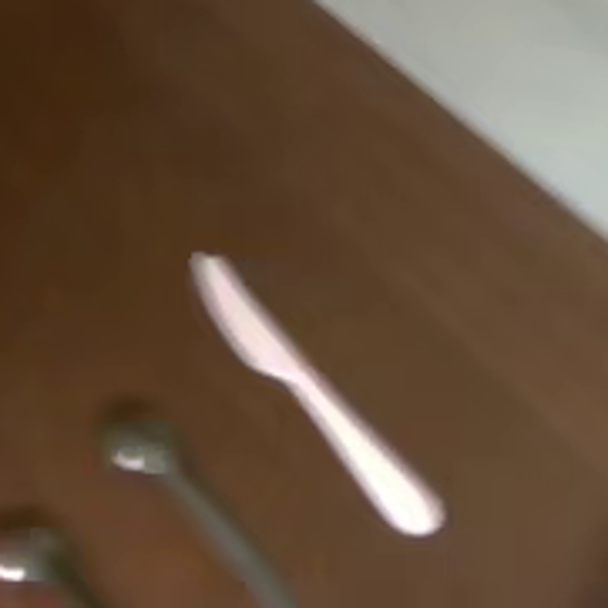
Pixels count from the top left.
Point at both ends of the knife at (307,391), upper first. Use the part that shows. (188,260) and (435,532)
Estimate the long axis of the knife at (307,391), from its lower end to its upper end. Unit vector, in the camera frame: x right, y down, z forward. (-0.67, -0.69, 0.27)
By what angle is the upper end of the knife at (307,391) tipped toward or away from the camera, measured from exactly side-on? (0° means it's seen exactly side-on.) Away by 13 degrees
